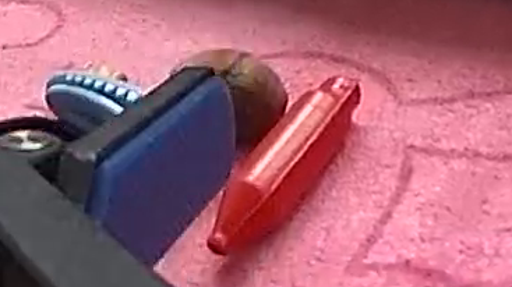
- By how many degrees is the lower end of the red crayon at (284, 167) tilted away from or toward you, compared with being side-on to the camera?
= 30° toward me
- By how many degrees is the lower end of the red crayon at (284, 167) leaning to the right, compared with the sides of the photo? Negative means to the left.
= -38
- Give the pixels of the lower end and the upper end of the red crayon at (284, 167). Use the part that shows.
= (215, 254) and (353, 79)
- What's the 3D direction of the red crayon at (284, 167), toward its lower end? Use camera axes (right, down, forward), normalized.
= x=-0.56, y=0.67, z=-0.49
